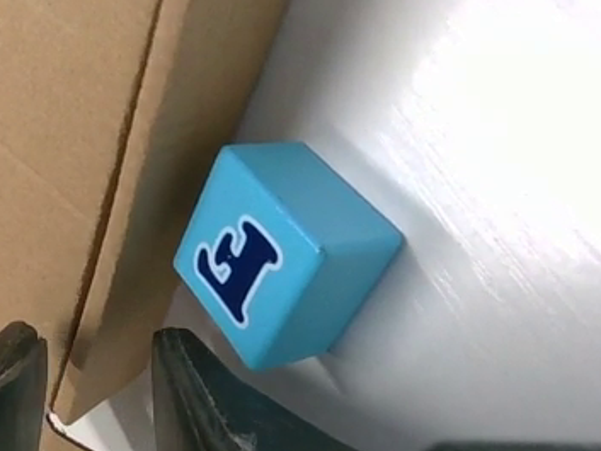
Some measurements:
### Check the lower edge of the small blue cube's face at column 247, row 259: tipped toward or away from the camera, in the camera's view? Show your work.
Normal (right, down, forward): (-0.67, 0.09, -0.74)
Result: Away.

